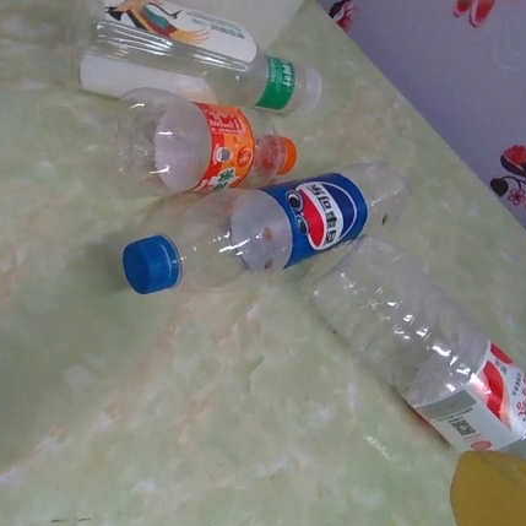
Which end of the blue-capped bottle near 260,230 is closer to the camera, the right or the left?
left

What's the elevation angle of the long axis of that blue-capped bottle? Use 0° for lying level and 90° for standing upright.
6°

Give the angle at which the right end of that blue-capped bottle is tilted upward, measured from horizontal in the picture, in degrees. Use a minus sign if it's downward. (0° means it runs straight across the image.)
16

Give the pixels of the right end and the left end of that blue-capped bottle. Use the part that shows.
409,187 and 123,270

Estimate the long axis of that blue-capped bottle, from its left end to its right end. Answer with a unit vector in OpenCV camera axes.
(0.77, -0.26, 0.58)

